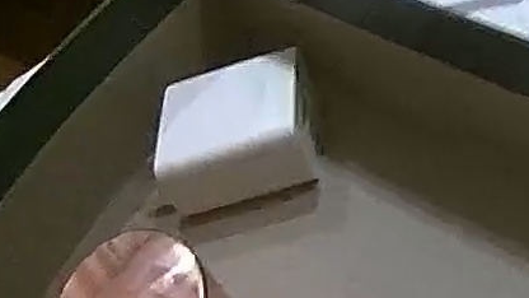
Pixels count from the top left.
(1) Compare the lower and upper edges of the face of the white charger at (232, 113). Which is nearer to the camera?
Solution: lower
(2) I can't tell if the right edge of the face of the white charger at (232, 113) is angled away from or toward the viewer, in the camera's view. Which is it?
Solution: toward
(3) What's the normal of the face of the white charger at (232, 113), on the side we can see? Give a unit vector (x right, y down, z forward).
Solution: (-0.40, -0.59, -0.70)
